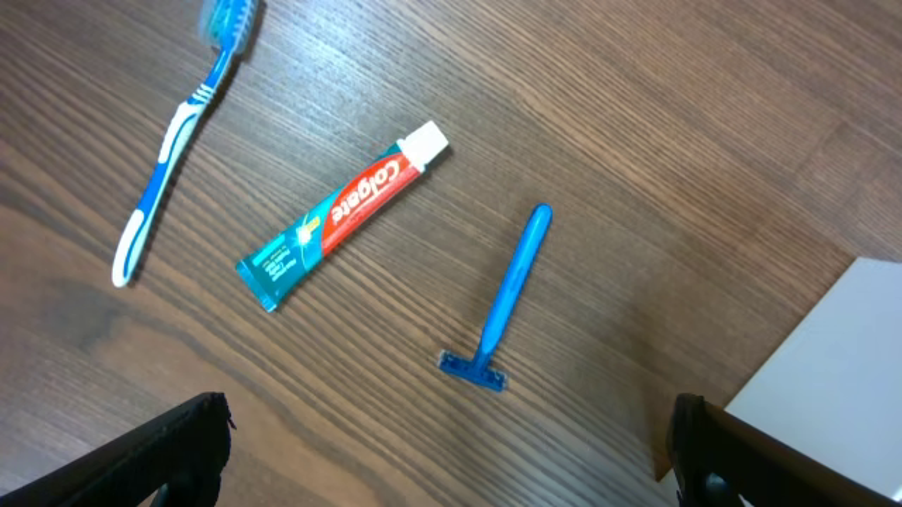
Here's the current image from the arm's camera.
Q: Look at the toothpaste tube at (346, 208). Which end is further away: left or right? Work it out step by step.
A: Ends: right (440, 131); left (248, 291)
Axis, left to right (right, down, forward): x=0.78, y=-0.60, z=-0.17
Result: the left end
